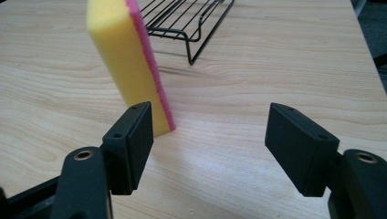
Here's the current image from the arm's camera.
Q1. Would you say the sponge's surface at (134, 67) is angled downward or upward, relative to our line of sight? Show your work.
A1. Normal (right, down, forward): [0.35, 0.68, -0.64]
Result: down

